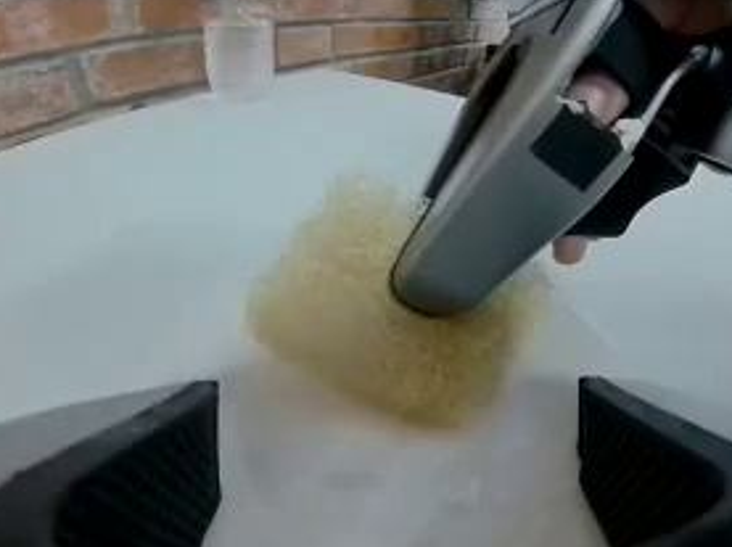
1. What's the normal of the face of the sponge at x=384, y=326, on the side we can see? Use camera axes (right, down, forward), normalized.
[0.08, 0.03, -1.00]
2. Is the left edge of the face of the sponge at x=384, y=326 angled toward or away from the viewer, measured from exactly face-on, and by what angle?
Toward by 7°
